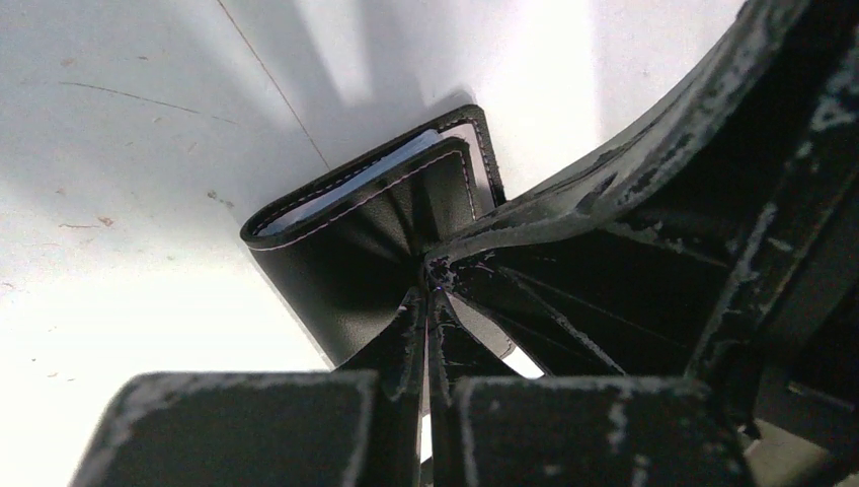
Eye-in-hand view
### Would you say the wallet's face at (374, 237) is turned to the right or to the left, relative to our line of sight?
to the right

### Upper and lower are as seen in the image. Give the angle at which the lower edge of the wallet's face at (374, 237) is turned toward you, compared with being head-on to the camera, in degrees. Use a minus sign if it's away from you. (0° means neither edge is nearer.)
-26

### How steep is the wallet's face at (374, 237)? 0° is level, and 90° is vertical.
5 degrees

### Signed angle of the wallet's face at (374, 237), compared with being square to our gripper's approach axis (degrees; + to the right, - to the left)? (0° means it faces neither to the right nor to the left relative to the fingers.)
32

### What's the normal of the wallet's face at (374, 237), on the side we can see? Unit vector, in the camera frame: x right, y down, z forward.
x=0.50, y=0.42, z=-0.76

